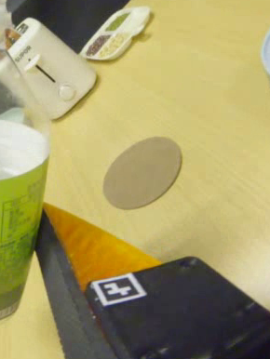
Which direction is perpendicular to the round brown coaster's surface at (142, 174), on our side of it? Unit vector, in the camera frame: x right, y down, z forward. (-0.54, -0.52, -0.66)
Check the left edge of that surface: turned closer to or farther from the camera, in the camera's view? farther from the camera
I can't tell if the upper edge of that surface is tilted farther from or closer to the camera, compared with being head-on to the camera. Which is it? farther from the camera
